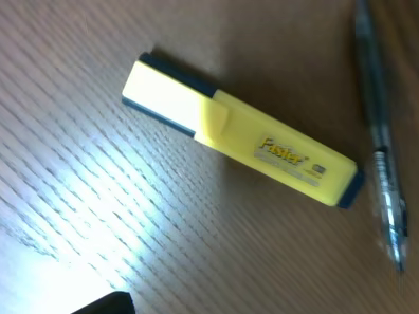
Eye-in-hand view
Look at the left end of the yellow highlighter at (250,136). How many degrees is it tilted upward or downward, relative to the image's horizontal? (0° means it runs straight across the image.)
27 deg up
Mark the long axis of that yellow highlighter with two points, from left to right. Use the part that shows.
(129,75) and (358,191)
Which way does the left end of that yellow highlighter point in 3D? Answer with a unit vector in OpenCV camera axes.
[-0.90, -0.43, -0.05]
